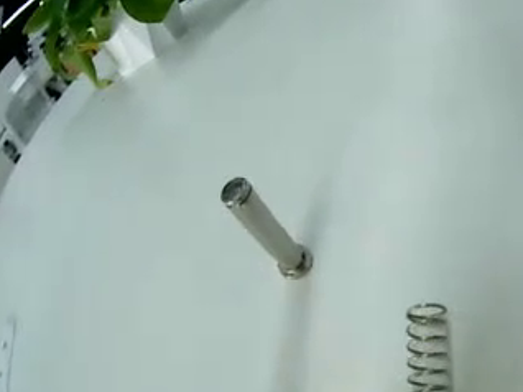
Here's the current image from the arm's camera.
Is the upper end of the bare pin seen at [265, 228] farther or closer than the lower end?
closer

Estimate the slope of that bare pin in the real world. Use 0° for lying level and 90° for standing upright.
89 degrees

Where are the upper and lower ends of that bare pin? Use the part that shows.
[226, 183] and [305, 273]

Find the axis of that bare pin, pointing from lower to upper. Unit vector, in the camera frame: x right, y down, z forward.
[-0.45, -0.57, -0.69]

